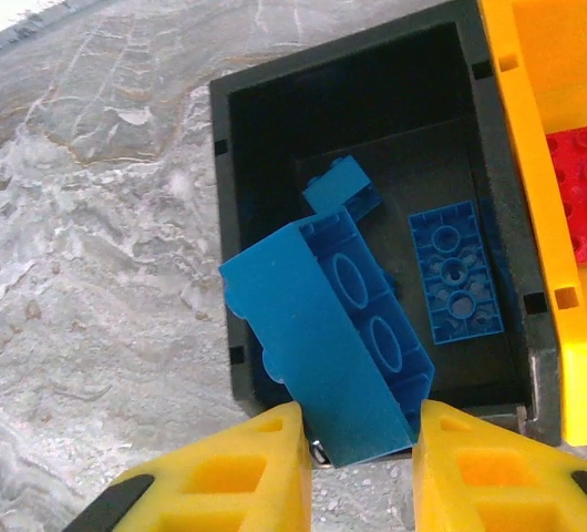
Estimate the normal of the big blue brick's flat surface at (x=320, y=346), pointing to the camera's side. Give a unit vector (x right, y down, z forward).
(-0.29, 0.04, -0.96)
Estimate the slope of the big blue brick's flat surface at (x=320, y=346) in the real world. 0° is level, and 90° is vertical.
14°
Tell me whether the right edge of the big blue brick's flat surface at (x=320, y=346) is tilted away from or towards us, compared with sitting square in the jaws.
Towards
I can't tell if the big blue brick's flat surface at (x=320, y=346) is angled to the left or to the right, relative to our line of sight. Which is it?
Left
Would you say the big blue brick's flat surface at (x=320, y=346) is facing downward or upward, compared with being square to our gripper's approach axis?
Up
